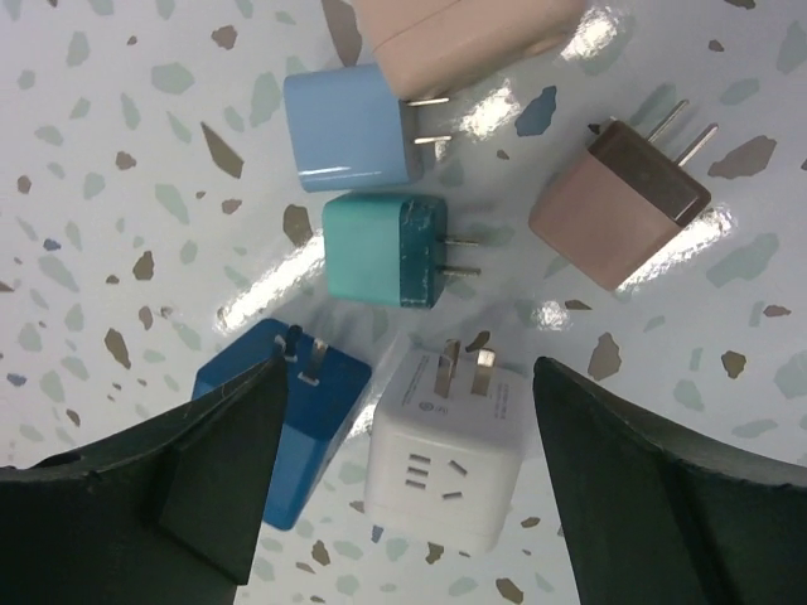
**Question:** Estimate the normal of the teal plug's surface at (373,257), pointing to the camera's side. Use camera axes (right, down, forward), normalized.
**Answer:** (-0.29, 0.36, -0.88)

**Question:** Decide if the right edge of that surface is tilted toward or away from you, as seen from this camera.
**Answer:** Toward.

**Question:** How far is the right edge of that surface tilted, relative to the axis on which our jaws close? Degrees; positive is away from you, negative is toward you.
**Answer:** -16

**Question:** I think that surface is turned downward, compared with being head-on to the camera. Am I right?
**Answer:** Yep.

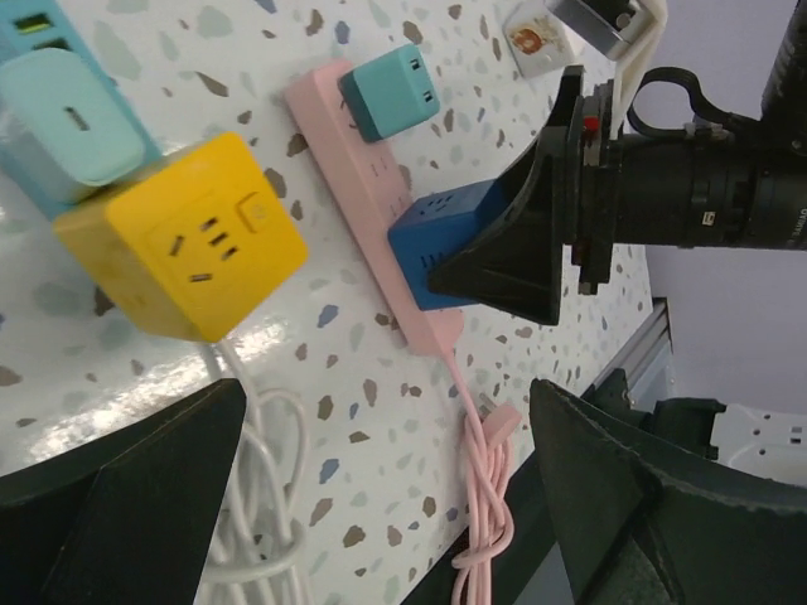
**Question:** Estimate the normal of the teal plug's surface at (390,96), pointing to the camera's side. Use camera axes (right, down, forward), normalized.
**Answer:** (-0.26, 0.47, -0.84)

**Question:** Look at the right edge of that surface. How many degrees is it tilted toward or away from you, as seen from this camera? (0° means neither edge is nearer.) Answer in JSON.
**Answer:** {"direction": "toward", "degrees": 17}

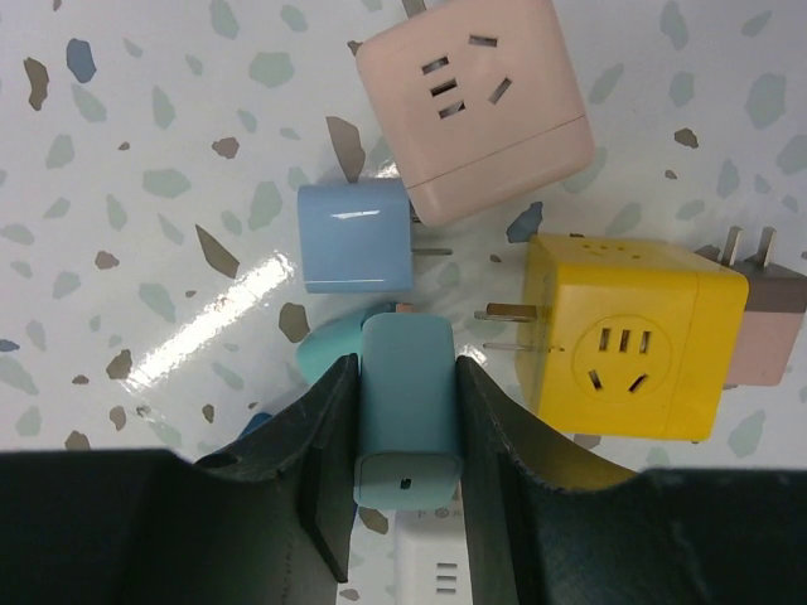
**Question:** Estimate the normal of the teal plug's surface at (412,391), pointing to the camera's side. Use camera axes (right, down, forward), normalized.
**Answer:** (0.07, -0.66, -0.75)

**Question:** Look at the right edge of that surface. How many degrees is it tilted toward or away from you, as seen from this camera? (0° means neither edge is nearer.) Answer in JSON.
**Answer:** {"direction": "away", "degrees": 5}

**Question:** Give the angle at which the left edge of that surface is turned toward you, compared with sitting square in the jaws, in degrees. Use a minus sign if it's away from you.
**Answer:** 5

